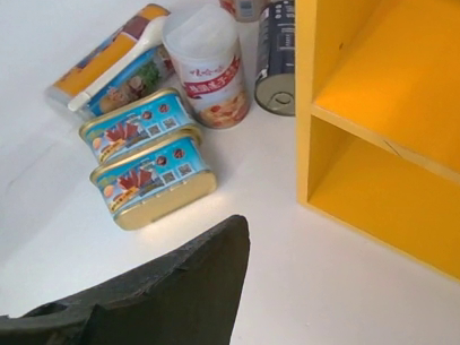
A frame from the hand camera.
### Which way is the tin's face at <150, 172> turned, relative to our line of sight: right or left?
left

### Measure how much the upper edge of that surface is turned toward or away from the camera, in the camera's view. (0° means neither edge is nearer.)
away from the camera by 25°

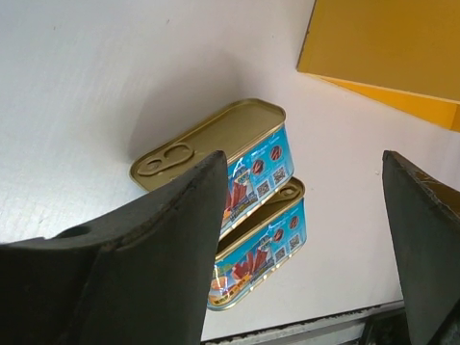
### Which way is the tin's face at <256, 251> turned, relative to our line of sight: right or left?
right

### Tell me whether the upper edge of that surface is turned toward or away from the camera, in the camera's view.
toward the camera

